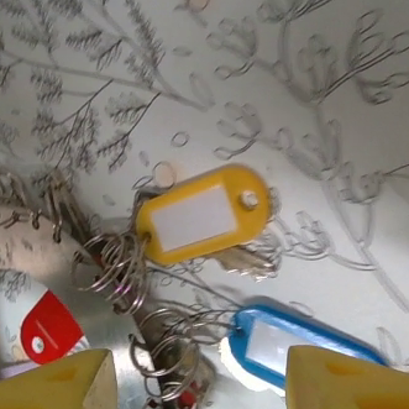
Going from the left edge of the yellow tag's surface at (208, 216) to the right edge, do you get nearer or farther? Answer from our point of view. Nearer
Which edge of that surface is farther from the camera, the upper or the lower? Lower
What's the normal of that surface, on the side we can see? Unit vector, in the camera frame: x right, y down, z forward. x=-0.53, y=0.18, z=-0.83
